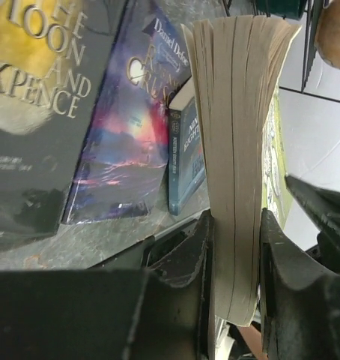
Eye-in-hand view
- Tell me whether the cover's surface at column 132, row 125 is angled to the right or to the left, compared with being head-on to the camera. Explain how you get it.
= Normal (right, down, forward): (0.86, 0.28, -0.42)
Result: Right.
